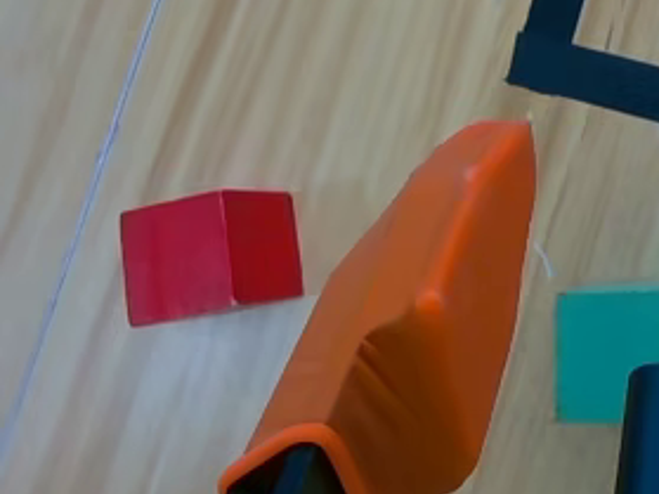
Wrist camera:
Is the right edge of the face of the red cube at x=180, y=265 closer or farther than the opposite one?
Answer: closer
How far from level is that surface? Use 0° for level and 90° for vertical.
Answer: 1°
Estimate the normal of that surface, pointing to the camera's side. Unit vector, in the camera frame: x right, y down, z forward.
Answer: (-0.52, 0.03, -0.85)
